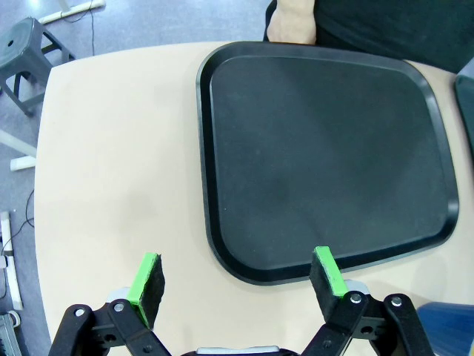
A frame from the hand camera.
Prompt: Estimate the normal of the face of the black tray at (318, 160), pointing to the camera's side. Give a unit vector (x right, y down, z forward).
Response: [0.12, -0.19, -0.97]

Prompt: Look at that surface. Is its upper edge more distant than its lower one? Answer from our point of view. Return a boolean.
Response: true

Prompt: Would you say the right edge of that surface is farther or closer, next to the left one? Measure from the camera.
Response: farther

